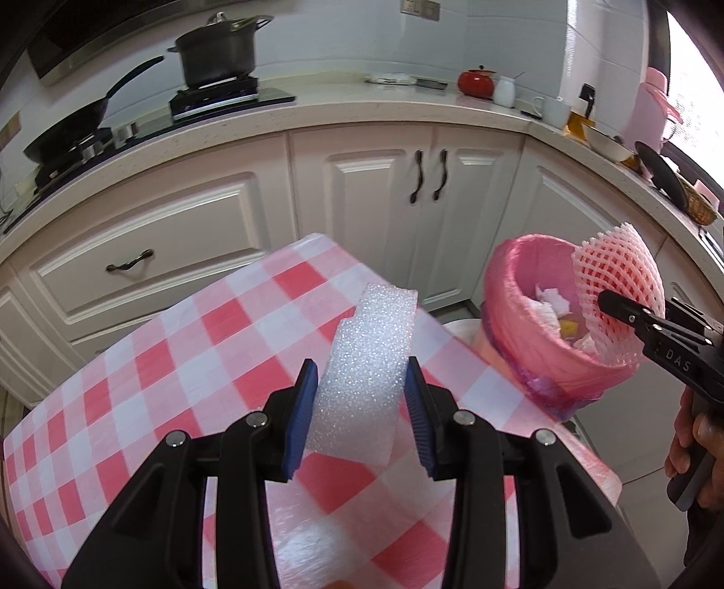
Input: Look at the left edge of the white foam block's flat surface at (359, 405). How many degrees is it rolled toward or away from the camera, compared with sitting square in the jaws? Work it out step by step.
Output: Normal (right, down, forward): (0.03, -0.38, -0.93)
Line between the fingertips: (1.00, 0.01, 0.02)
Result: Toward by 1 degree.
